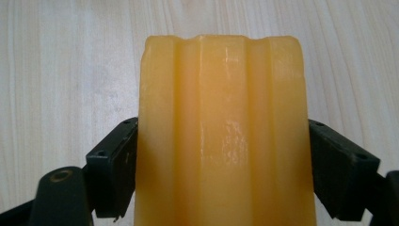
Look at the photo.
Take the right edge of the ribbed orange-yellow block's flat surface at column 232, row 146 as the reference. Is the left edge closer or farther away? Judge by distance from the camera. Closer.
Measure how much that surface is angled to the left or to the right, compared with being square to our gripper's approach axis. 6° to the right.
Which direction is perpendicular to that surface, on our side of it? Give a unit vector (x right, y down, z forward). [0.10, -0.05, -0.99]
